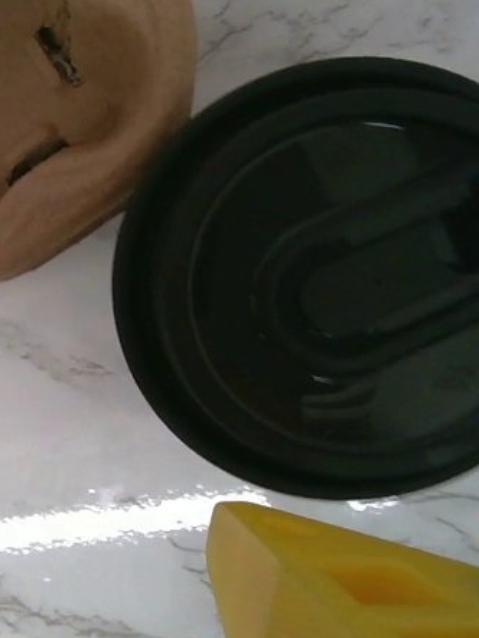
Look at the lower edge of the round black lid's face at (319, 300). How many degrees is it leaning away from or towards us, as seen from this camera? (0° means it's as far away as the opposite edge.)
5° away.
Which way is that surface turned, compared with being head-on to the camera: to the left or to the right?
Right.
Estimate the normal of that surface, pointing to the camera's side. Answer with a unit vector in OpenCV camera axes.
[0.08, 0.11, -0.99]
